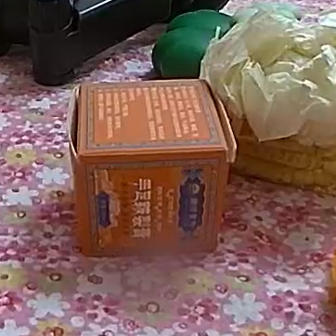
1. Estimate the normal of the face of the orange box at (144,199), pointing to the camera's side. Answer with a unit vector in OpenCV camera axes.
(0.11, 0.57, -0.81)
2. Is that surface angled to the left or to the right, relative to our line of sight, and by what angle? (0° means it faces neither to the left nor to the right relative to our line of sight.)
6° right.
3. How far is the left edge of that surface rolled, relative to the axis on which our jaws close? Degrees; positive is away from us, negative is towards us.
-3
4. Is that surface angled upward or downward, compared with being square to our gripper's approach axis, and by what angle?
14° down.
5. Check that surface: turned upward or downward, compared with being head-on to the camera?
Down.
